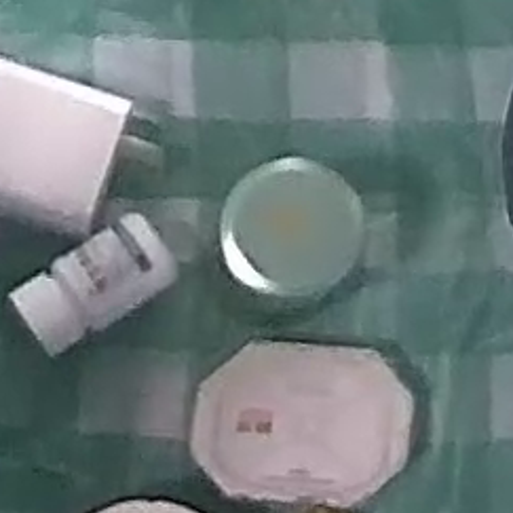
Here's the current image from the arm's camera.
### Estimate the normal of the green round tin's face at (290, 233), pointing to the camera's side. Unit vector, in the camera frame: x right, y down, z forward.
[0.14, -0.12, -0.98]

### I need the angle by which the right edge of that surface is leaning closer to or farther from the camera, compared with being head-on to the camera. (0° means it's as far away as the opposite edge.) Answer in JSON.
{"direction": "farther", "degrees": 9}

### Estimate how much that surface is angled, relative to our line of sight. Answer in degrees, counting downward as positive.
-8

